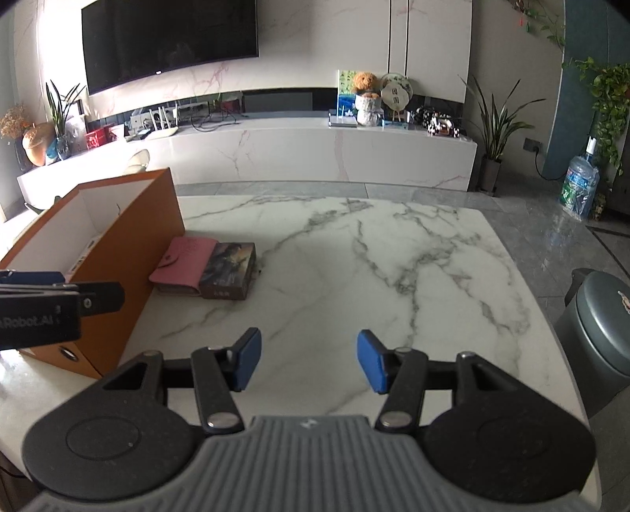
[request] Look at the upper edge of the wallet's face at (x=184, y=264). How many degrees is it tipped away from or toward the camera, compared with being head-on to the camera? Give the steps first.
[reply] Normal (right, down, forward): (0.06, -0.79, -0.61)
Result: away by 52 degrees
